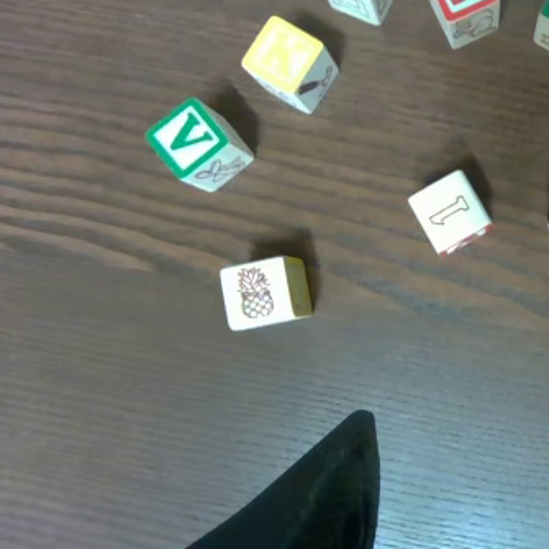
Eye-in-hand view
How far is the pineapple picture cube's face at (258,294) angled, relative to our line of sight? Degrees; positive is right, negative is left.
-22

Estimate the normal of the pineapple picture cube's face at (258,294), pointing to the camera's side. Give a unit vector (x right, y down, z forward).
[-0.35, -0.04, -0.93]

